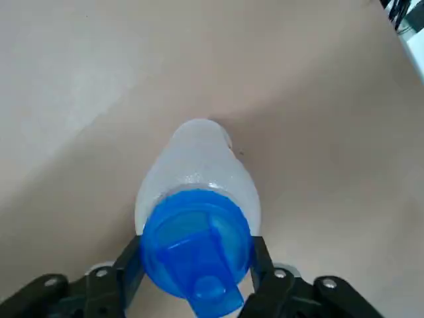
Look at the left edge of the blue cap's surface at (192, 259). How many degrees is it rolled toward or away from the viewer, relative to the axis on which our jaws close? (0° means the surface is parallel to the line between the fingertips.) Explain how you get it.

Normal (right, down, forward): x=-0.11, y=-0.04, z=-0.99
Line between the fingertips: x=1.00, y=0.00, z=-0.02
Result: 5 degrees away from the viewer.

